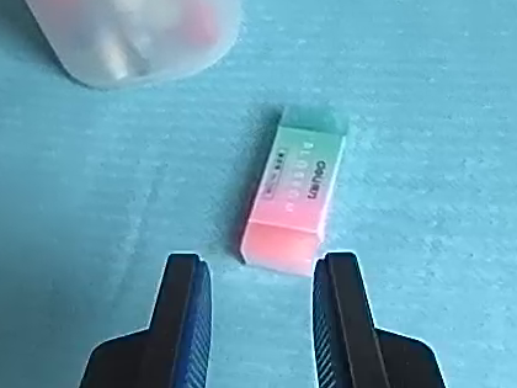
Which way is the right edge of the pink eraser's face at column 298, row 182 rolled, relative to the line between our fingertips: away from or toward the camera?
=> toward
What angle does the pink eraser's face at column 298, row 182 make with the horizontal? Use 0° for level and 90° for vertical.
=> 0 deg
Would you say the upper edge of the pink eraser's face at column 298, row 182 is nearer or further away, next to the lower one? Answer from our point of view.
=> further away
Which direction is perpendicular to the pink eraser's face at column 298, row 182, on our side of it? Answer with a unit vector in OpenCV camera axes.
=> [-0.16, -0.48, -0.86]
